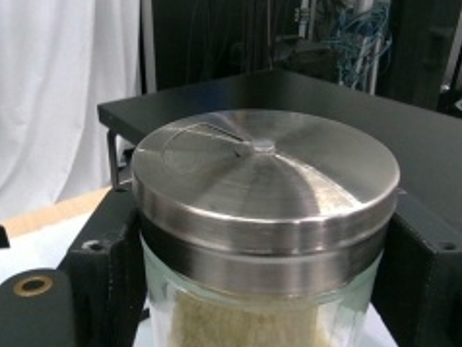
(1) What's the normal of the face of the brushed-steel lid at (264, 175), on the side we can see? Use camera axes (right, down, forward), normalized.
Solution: [0.02, -0.88, -0.47]
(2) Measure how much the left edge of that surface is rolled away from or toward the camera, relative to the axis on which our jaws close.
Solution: 0°
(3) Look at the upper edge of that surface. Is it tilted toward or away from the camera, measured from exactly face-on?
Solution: Away
